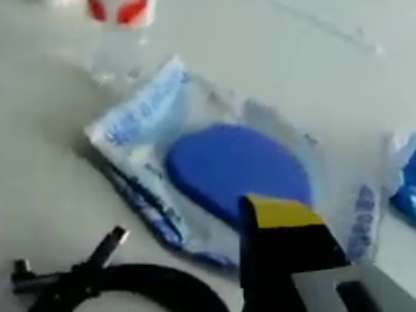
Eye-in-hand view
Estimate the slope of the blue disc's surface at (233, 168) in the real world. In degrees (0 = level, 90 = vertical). 3°.
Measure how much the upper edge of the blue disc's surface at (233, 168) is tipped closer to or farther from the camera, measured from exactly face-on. Farther by 33°.
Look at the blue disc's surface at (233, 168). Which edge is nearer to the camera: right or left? Left.
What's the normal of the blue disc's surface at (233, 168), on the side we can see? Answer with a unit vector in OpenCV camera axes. [0.22, -0.56, -0.80]
